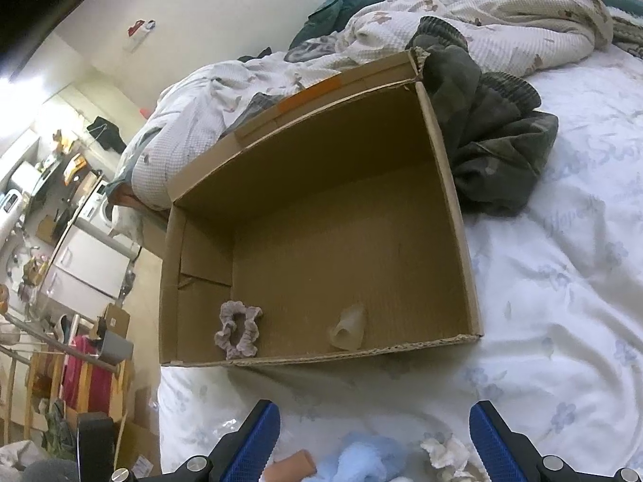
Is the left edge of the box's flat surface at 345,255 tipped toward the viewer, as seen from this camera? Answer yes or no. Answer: No.
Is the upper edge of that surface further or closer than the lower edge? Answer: Further.
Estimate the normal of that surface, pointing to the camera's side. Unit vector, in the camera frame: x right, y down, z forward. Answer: [-0.53, -0.35, -0.77]
